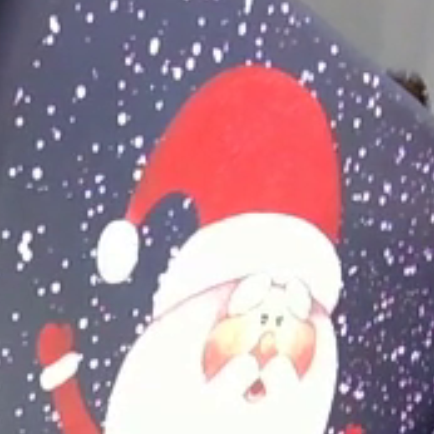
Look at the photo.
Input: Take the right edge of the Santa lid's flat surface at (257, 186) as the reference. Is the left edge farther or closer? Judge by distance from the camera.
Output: Closer
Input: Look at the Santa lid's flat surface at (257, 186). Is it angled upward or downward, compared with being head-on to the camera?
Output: Down
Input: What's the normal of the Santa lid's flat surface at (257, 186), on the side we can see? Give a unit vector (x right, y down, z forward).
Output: x=0.79, y=0.19, z=-0.59
